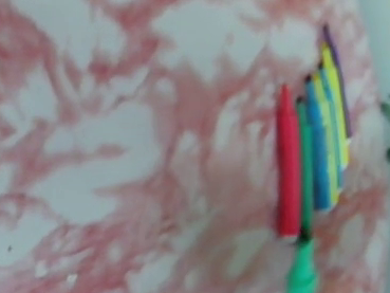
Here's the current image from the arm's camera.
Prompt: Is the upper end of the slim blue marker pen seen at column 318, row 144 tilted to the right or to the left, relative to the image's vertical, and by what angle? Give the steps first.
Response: Ends: upper column 307, row 77; lower column 323, row 211
Result: to the left by 7 deg

